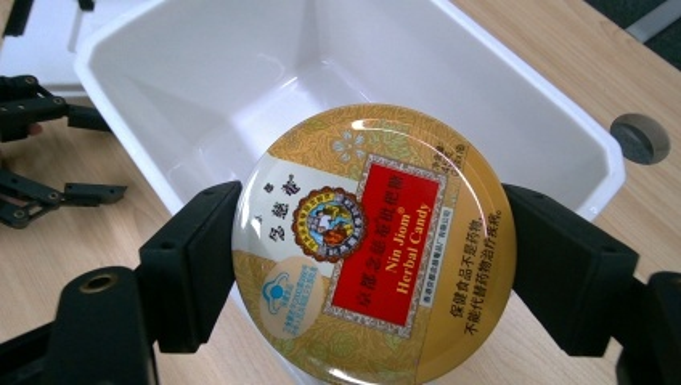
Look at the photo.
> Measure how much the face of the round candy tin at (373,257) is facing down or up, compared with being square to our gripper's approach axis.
25° up
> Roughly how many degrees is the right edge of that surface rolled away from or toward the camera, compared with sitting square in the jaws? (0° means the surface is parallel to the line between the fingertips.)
0°
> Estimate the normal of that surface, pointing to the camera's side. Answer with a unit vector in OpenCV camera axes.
[0.00, -0.13, -0.99]
